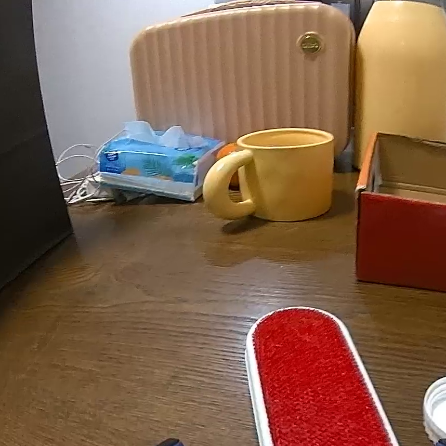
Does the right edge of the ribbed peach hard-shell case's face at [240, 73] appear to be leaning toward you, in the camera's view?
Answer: yes
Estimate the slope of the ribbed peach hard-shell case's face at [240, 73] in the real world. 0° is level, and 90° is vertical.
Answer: 89 deg
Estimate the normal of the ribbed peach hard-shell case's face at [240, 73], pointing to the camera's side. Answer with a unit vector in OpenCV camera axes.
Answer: x=-0.32, y=0.41, z=-0.86
